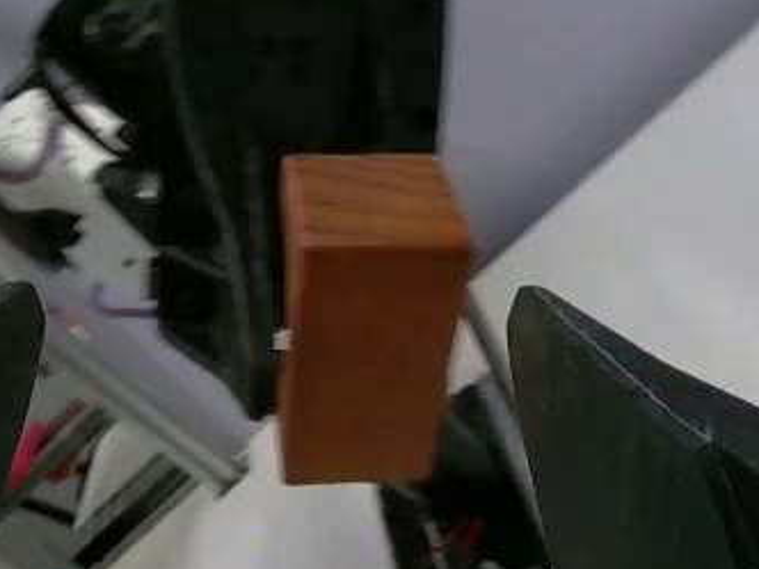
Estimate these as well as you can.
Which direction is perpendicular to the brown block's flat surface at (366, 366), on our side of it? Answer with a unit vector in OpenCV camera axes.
(0.13, 0.66, -0.74)
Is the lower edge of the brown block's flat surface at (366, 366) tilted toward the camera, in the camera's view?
no
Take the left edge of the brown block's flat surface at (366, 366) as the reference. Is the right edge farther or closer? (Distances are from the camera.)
farther
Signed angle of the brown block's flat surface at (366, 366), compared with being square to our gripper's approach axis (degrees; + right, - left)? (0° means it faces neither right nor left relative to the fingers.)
5
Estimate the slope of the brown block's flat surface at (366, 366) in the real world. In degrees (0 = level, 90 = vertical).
77 deg
